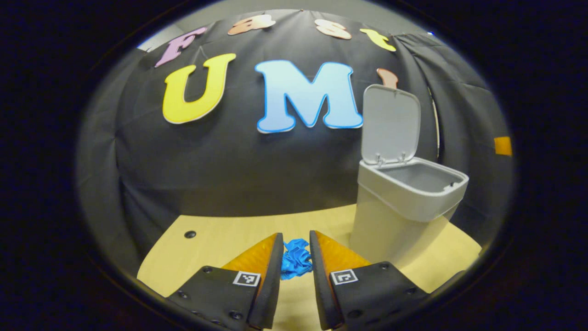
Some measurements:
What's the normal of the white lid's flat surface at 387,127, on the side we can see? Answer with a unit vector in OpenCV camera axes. x=0.15, y=0.29, z=-0.95
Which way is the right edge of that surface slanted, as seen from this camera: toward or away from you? Away
